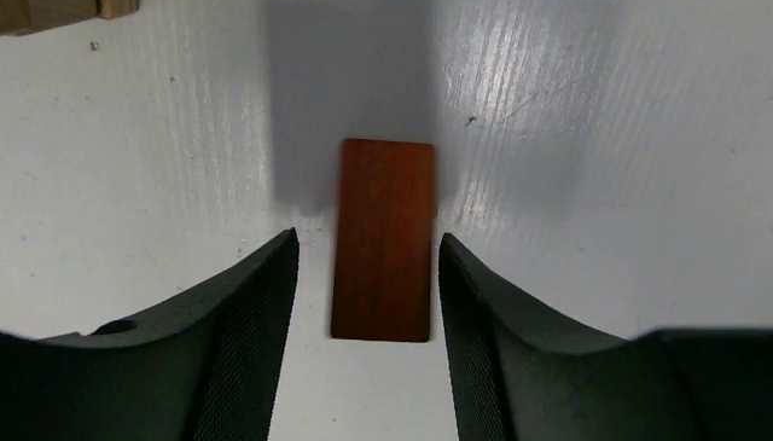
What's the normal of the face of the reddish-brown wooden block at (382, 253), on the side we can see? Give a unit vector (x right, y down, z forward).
(0.00, -0.17, -0.99)

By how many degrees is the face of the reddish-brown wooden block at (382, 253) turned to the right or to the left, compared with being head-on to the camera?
0 degrees

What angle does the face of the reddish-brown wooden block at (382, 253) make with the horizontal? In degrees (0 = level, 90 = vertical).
42 degrees

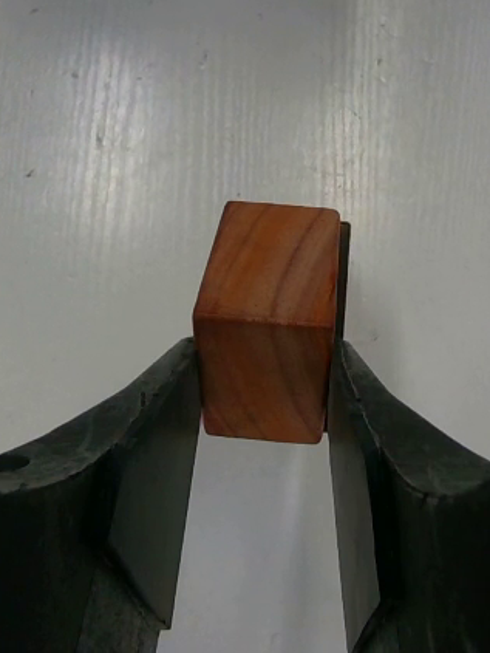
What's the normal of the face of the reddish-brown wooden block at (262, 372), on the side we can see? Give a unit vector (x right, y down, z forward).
(-0.11, 0.70, -0.71)

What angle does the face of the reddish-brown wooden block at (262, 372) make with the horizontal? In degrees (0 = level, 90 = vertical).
42 degrees

